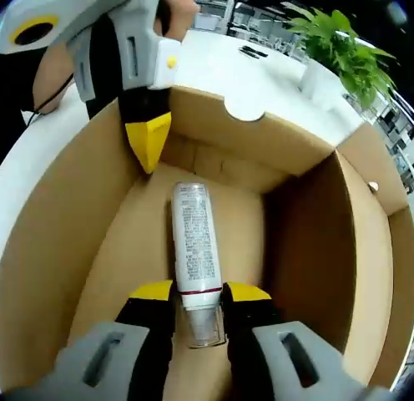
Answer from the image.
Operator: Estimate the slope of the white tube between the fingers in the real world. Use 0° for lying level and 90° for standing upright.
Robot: 1 degree
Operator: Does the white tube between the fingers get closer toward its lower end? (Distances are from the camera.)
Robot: yes
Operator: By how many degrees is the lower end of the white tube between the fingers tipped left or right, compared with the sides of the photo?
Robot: 6 degrees right
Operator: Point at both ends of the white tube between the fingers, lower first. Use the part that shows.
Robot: [206, 346] and [189, 182]
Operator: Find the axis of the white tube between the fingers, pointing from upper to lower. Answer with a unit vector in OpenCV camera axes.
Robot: (0.13, 0.87, -0.47)
